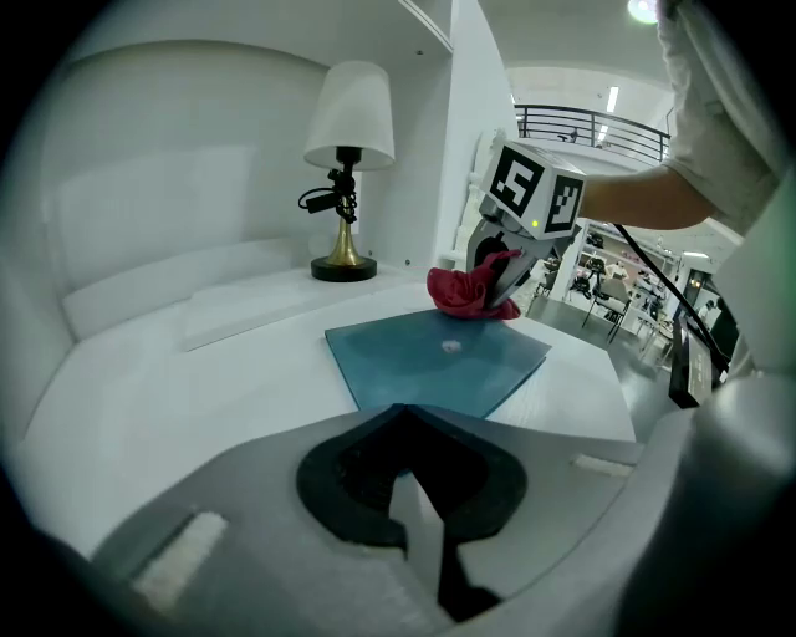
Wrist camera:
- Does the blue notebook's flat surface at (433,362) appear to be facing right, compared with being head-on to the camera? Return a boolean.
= True
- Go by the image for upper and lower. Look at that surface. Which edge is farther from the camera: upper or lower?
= Upper
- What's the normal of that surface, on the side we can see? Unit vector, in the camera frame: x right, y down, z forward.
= [0.07, -0.86, -0.51]
